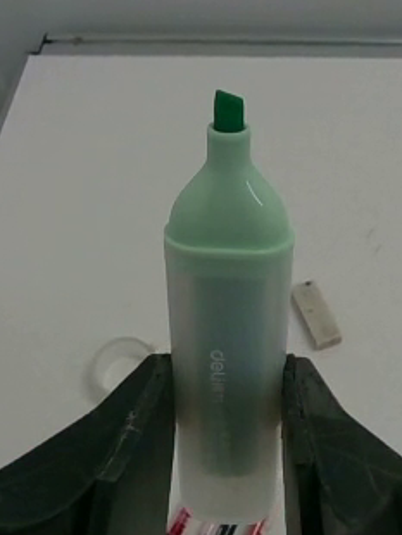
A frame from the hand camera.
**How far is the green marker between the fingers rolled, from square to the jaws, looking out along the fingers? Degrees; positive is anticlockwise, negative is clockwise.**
-2

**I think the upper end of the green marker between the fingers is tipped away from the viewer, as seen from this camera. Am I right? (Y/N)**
N

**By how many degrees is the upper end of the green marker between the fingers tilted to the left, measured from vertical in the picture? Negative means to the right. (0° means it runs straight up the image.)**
0

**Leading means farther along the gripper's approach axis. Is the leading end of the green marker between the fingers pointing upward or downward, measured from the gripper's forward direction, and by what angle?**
71° up.

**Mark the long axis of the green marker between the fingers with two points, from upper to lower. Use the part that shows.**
[227, 92] and [227, 522]

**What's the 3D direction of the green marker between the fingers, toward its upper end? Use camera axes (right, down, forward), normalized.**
[-0.02, -0.87, -0.49]

